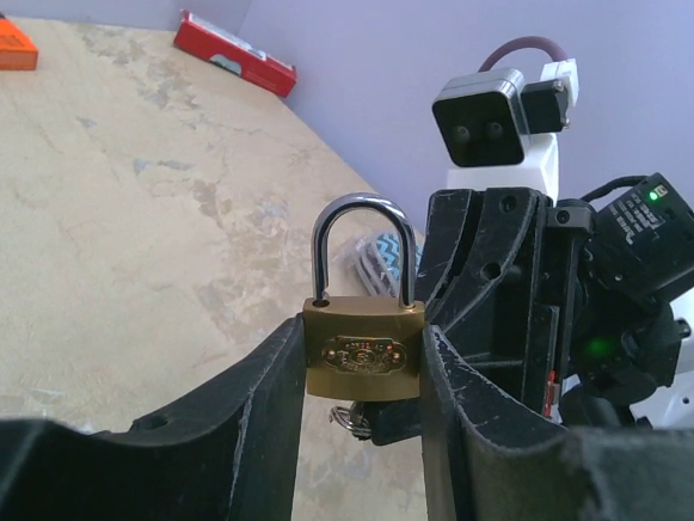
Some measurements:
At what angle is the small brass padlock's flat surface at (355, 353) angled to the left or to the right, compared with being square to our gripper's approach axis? left by 3 deg
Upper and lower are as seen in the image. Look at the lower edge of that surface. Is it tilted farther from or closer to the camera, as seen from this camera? farther
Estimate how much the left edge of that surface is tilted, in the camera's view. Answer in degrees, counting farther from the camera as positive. 7
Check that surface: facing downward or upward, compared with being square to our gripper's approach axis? up
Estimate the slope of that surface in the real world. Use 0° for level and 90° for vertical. 74 deg
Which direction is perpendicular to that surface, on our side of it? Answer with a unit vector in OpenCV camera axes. [-0.12, 0.34, -0.93]
